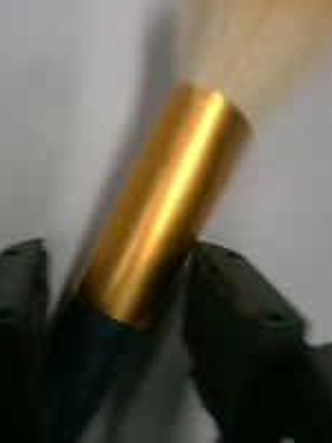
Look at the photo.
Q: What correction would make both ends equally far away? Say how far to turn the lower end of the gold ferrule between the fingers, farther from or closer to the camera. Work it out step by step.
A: Ends: lower (x=109, y=316); upper (x=220, y=92)
Axis, upper to lower (right, down, forward): x=-0.43, y=0.89, z=-0.13
Result: turn it 9 deg farther from the camera
